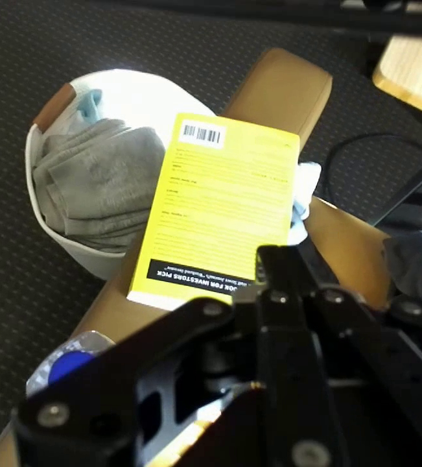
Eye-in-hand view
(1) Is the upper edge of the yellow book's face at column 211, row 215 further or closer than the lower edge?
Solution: Further
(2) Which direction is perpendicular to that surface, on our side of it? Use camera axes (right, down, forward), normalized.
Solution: (0.12, -0.39, -0.91)
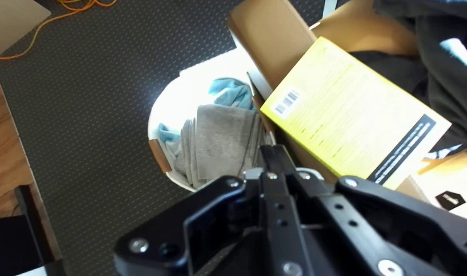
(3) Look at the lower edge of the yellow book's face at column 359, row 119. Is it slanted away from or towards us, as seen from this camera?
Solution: Towards
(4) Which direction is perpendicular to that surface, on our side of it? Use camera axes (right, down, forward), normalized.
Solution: (-0.21, -0.10, -0.97)
